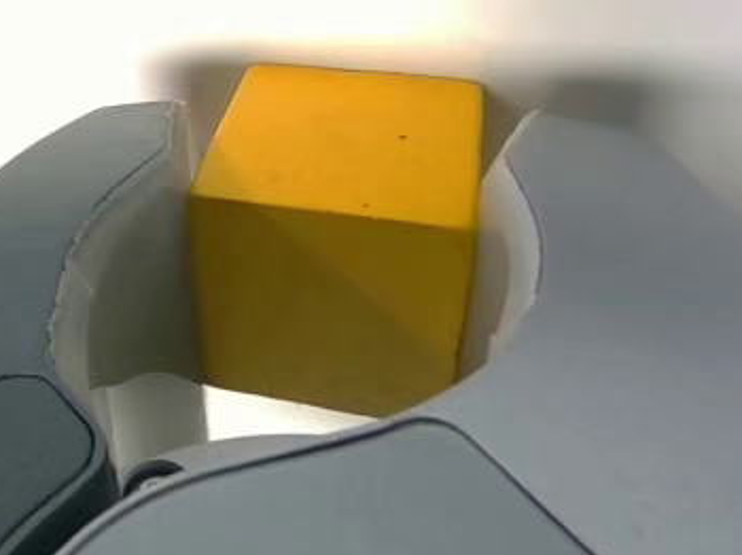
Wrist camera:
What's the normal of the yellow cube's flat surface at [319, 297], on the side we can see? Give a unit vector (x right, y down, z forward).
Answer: [-0.11, 0.55, -0.83]
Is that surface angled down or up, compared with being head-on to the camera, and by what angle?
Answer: down by 35°
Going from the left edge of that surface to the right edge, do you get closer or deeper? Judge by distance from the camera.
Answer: closer
